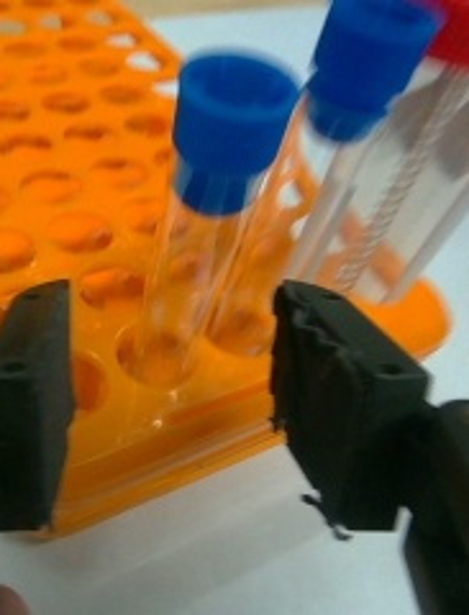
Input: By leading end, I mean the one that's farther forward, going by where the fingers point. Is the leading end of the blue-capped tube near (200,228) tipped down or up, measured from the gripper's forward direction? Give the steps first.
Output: Ends: lower (152,384); upper (254,56)
Axis, upper to lower (right, down, forward): x=-0.26, y=0.57, z=0.78
Fingers: x=-0.18, y=-0.32, z=0.93
Result: Down.
